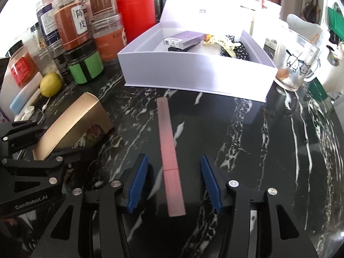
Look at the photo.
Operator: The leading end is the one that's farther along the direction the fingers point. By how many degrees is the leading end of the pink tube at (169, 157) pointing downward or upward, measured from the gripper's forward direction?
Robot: 37 degrees upward
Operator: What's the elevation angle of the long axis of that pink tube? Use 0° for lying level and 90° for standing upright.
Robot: 0 degrees
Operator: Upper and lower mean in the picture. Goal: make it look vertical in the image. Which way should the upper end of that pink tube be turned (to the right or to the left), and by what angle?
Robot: turn it 7 degrees to the right
